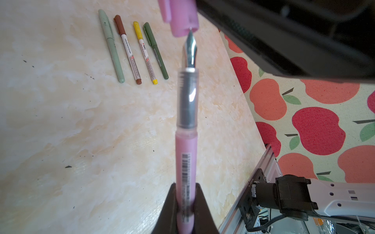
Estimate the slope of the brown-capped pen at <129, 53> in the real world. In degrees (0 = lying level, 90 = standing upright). 1°
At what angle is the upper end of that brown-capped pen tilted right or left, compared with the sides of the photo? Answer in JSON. {"direction": "left", "degrees": 19}
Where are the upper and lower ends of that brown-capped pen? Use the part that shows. <116, 15> and <140, 84>
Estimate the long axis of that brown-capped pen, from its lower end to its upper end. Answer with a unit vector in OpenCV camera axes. (-0.36, -0.93, 0.05)
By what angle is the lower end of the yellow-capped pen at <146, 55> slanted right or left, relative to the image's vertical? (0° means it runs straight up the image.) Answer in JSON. {"direction": "right", "degrees": 18}
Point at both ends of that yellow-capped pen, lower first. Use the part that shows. <155, 84> and <134, 21>
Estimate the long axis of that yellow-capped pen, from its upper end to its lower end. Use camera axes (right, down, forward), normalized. (0.34, 0.94, -0.05)
